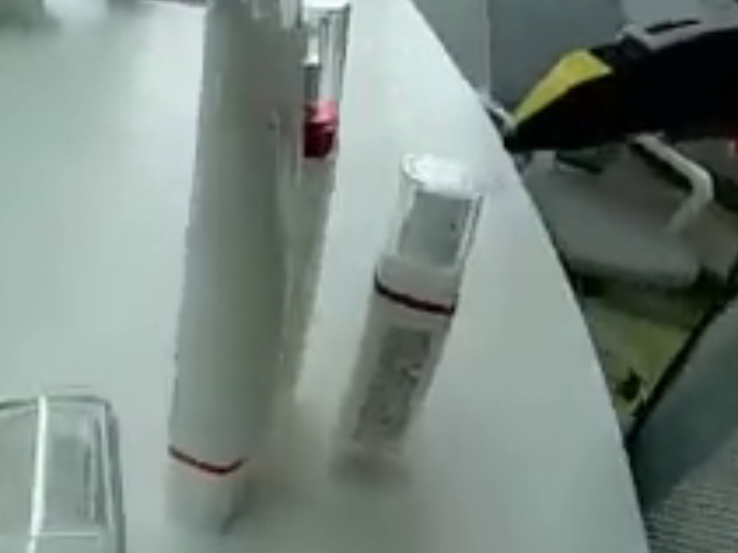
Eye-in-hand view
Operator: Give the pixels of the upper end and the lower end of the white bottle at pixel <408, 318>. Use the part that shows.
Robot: <446, 161> and <358, 472>
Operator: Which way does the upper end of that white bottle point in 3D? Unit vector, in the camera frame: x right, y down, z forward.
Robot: (0.23, -0.87, -0.43)
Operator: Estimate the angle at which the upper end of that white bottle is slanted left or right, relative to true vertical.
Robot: 0 deg
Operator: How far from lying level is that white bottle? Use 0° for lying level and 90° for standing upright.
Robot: 87 deg
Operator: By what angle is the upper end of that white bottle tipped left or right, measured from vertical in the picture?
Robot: right by 16 deg
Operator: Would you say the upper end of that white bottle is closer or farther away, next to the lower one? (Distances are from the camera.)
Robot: closer
